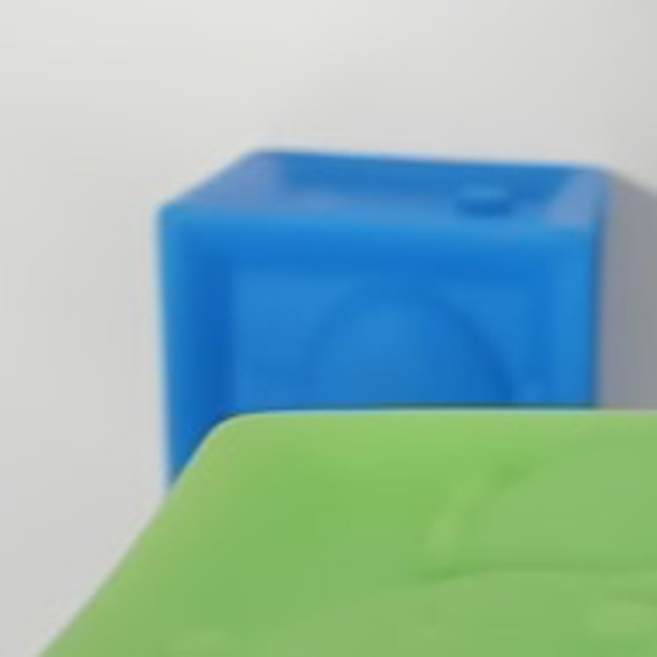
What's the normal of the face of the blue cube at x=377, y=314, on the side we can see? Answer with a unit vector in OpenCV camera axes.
x=-0.16, y=0.17, z=-0.97
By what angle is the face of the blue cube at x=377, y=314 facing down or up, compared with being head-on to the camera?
9° down
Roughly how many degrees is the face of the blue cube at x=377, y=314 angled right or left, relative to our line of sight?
8° left
